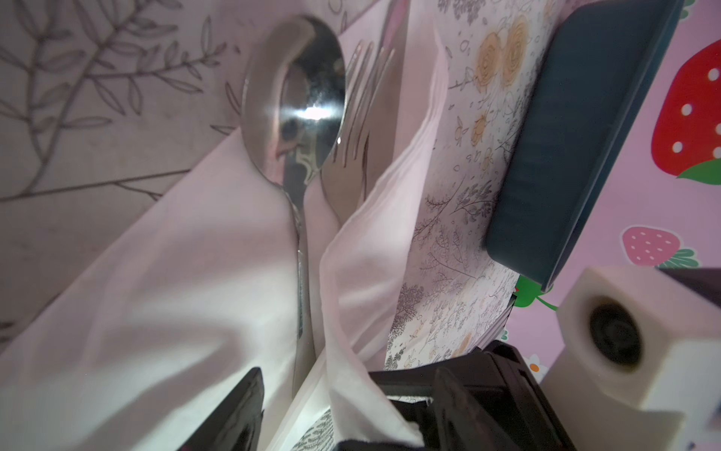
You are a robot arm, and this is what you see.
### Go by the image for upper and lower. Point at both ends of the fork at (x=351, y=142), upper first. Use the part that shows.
(x=372, y=41) and (x=334, y=223)

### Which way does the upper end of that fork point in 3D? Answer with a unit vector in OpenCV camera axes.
(0.24, -0.94, -0.22)

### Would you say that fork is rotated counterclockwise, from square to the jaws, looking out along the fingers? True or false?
false

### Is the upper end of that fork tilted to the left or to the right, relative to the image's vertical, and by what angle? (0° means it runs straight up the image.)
12 degrees right

